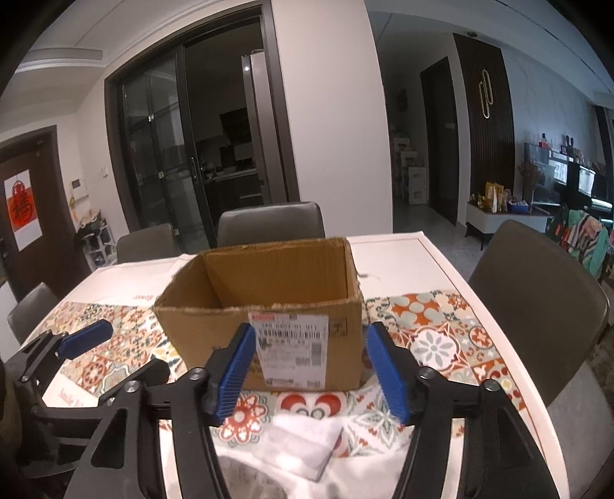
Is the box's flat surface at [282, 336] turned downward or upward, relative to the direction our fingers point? Downward
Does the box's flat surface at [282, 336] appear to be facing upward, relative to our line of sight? No
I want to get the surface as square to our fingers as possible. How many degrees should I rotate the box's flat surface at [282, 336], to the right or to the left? Turn it to the right by 3°
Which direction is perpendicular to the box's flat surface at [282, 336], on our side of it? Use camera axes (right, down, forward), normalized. (-0.07, 0.43, -0.90)
